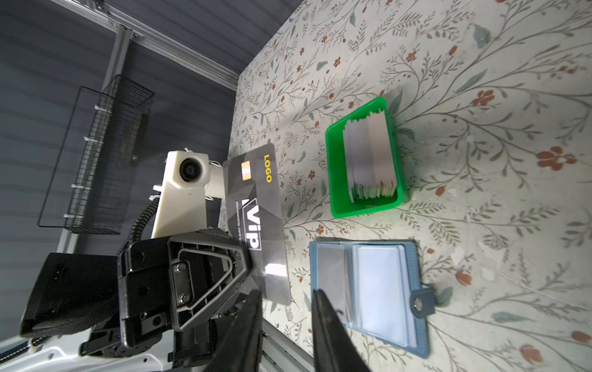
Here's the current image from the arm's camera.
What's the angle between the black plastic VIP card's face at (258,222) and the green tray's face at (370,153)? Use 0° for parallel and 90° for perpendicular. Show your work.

Normal (right, down, forward): (-0.63, 0.02, -0.78)
Other normal: (-0.77, -0.17, -0.62)
Result: 16°

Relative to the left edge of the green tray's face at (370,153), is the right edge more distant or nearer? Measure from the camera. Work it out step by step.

Normal (right, down, forward): (-0.77, -0.17, -0.62)
Result: Nearer

